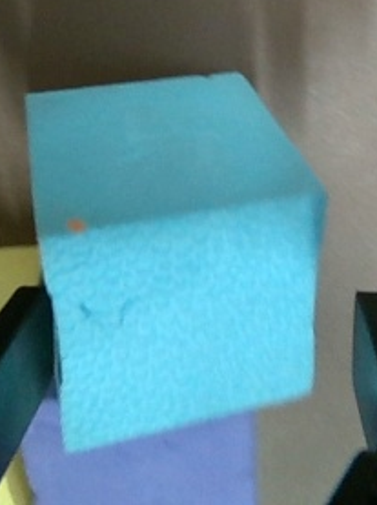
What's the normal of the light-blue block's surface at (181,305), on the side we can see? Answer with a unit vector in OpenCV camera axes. x=0.18, y=0.56, z=-0.81
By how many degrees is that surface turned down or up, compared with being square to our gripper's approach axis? 16 degrees down
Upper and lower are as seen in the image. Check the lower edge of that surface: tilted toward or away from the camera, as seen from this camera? Away
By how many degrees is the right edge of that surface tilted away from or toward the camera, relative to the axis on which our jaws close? 14 degrees away
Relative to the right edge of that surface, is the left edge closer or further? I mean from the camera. Closer
